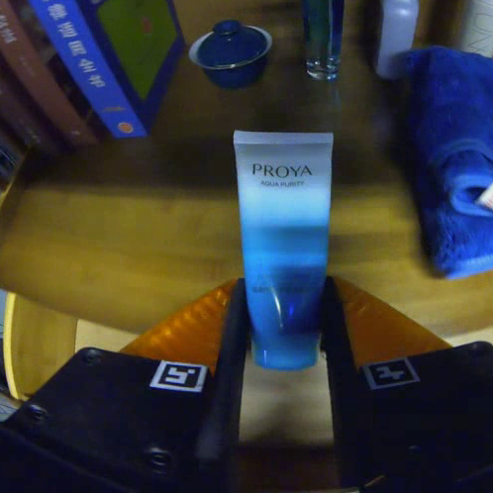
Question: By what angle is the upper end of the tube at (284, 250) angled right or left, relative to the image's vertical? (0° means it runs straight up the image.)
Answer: left by 2°

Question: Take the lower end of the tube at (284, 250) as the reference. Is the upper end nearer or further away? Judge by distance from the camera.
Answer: nearer

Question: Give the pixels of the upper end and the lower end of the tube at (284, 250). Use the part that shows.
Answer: (279, 130) and (289, 369)

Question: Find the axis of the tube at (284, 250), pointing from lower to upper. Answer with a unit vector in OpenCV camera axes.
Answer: x=-0.06, y=-0.91, z=-0.41

